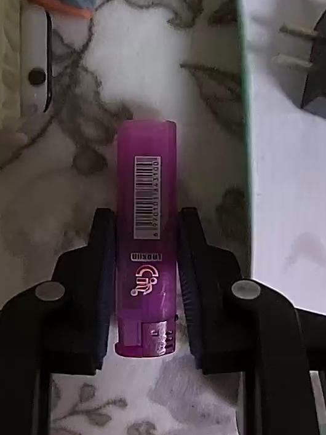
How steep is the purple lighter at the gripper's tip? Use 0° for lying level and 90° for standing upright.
3 degrees
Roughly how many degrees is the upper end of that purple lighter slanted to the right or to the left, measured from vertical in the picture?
left by 1 degree
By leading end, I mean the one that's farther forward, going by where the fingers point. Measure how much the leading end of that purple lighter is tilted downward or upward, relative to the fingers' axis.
up by 63 degrees
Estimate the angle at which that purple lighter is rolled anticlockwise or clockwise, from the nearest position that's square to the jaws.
anticlockwise by 2 degrees
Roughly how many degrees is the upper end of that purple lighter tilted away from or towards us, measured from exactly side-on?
towards by 6 degrees
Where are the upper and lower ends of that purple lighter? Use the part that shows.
142,119 and 148,358
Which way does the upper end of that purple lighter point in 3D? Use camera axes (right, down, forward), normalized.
(-0.03, -1.00, -0.04)
